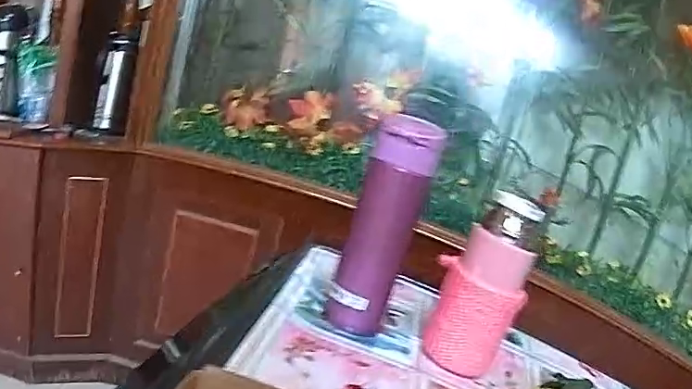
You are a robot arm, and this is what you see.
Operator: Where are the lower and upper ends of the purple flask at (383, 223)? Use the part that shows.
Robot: (349, 334) and (413, 112)
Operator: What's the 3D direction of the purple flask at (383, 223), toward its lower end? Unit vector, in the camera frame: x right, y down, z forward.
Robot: x=-0.26, y=0.95, z=0.15
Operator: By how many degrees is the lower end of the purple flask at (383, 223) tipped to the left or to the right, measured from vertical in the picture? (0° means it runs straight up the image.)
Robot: left by 16 degrees
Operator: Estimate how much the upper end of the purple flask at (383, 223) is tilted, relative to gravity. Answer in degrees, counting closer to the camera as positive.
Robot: -1
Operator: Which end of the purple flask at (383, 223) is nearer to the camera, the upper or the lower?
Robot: upper
